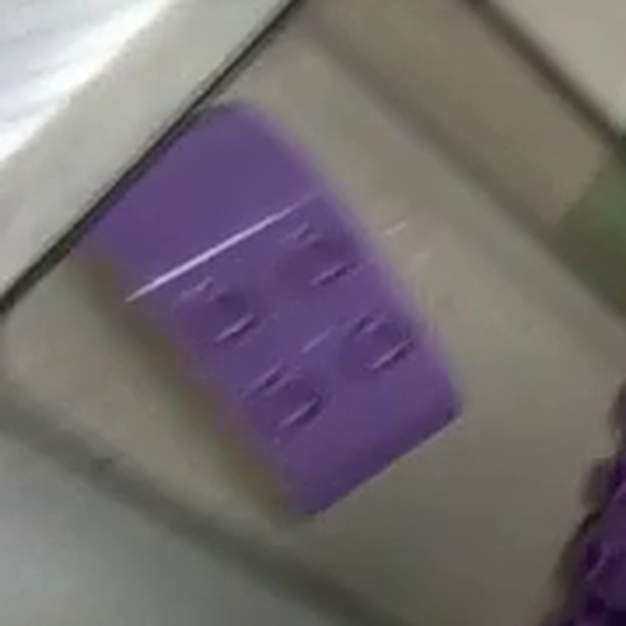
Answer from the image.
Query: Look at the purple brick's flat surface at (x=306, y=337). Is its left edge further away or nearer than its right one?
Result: Nearer.
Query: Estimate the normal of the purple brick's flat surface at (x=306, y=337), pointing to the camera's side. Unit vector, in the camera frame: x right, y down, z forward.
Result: x=0.35, y=0.11, z=-0.93
